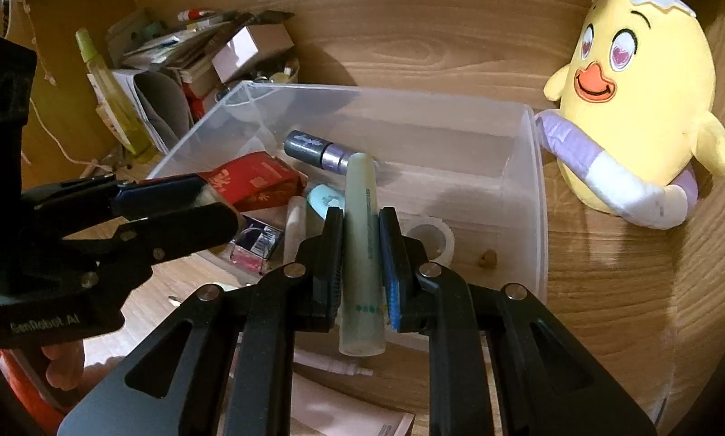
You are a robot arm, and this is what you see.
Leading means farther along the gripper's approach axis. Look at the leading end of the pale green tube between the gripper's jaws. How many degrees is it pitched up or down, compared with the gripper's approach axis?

up by 27°

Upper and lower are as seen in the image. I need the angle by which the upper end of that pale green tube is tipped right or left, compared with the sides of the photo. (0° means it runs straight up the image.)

0°

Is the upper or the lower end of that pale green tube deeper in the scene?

upper

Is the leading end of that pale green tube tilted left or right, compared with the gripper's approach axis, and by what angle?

right by 1°

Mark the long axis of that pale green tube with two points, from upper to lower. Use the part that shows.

x=361, y=152 and x=360, y=356

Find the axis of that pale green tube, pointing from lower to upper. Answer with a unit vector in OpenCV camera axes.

(0.00, -0.83, 0.55)

